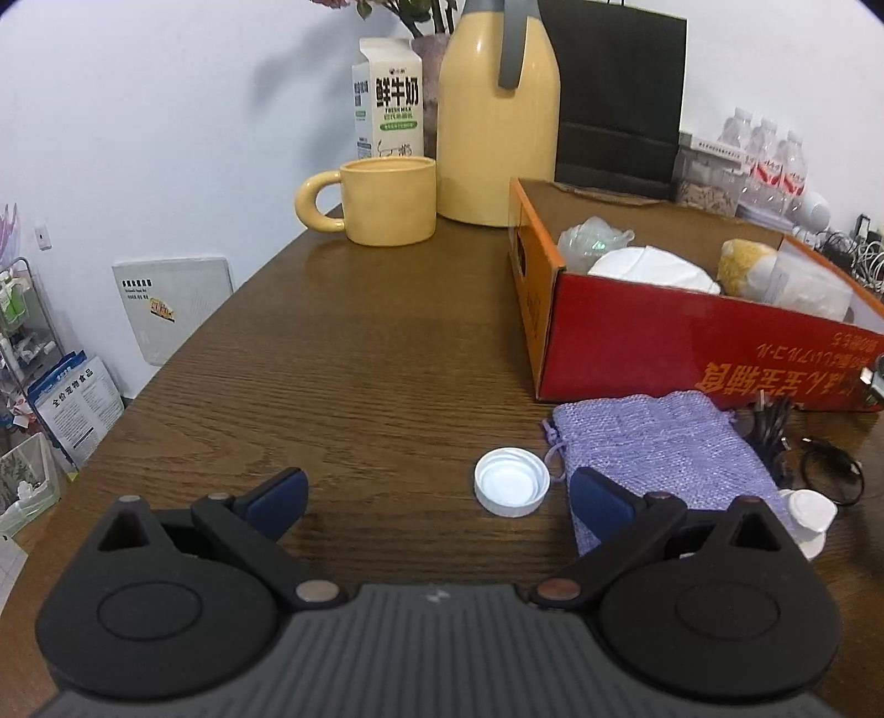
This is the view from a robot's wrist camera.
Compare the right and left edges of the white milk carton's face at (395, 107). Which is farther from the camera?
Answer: the right edge
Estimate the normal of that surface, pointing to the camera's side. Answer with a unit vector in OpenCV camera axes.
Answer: (0.45, 0.51, -0.74)
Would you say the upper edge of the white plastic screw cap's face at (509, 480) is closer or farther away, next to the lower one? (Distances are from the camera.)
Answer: farther away
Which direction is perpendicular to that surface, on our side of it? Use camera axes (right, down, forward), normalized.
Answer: (0.06, -0.79, -0.61)
